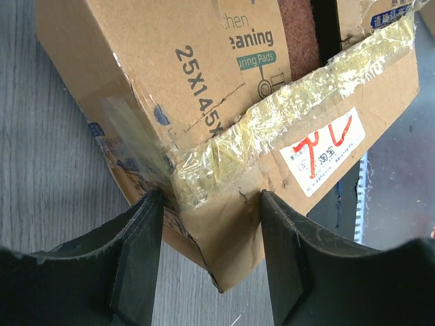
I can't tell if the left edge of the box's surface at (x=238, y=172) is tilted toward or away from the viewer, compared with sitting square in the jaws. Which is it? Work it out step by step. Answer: Normal (right, down, forward): (0.58, 0.04, -0.81)
Line between the fingertips: (1.00, 0.00, 0.01)
Result: toward
